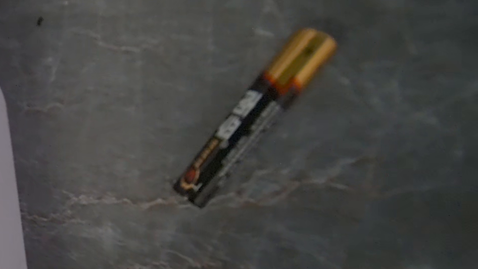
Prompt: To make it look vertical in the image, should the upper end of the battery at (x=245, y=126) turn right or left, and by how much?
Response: Turn it 39° left.

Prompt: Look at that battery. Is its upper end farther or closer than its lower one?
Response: Farther.

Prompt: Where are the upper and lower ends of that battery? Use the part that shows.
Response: (x=322, y=31) and (x=186, y=198)

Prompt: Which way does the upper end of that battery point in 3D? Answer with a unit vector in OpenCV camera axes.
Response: (0.58, -0.79, 0.19)

